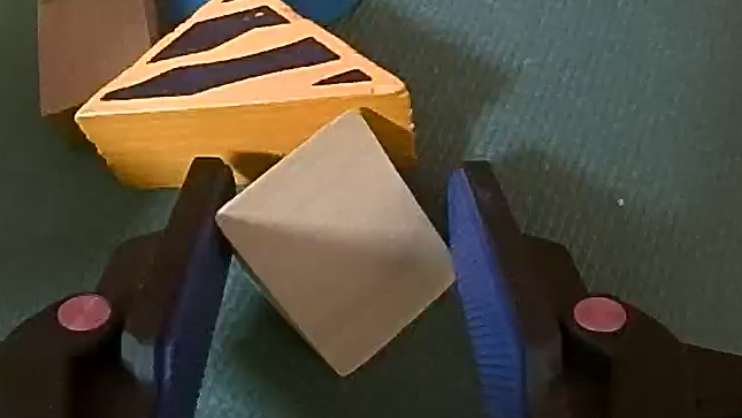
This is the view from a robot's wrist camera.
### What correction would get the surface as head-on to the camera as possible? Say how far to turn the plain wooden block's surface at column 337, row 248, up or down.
Turn it 16 degrees up

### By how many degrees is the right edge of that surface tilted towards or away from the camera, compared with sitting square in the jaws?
18 degrees away

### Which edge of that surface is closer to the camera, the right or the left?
Left

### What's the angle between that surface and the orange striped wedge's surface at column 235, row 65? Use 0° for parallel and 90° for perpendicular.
44 degrees

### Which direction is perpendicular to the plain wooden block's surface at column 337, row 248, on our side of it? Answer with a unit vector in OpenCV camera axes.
x=0.36, y=0.20, z=-0.91

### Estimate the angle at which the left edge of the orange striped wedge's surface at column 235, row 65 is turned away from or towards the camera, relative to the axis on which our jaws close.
8 degrees away

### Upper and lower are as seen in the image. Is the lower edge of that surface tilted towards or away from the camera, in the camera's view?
Towards

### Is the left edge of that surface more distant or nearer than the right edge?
More distant

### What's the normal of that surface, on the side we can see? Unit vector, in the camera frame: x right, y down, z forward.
x=-0.09, y=-0.39, z=-0.92

